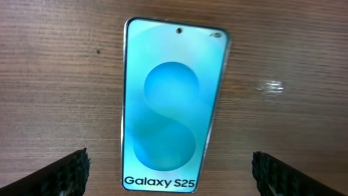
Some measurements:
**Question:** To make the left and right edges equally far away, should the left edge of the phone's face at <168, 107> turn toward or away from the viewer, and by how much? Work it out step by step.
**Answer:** Normal (right, down, forward): [0.08, 0.34, -0.94]
Result: Turn it 3 deg away from the viewer

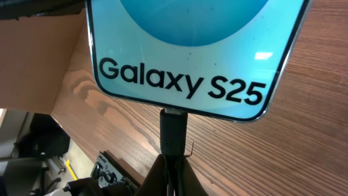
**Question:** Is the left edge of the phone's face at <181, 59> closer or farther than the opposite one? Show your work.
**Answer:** Normal (right, down, forward): [-0.19, 0.37, -0.91]
Result: Farther

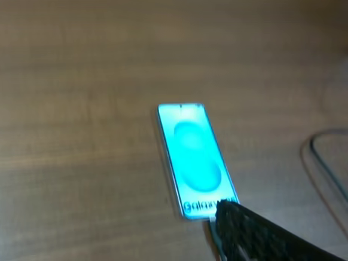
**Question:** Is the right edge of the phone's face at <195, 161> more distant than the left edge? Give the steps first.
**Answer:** Normal (right, down, forward): [0.34, -0.48, -0.81]
Result: Yes

